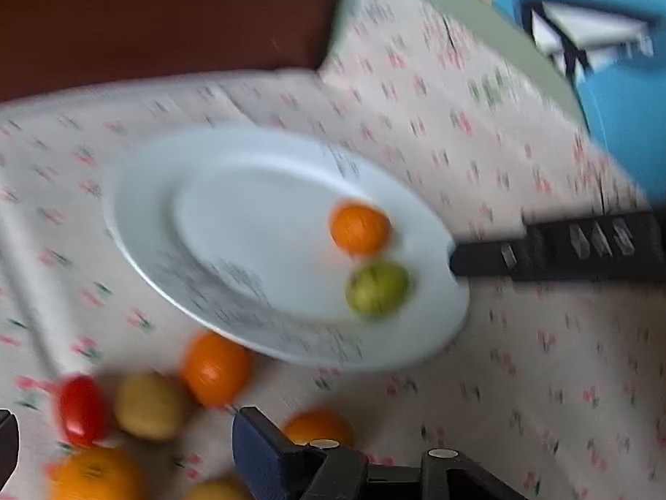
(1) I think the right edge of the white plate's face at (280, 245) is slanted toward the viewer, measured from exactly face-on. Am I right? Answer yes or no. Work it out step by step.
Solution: Normal (right, down, forward): x=0.31, y=-0.71, z=-0.63
Result: No.
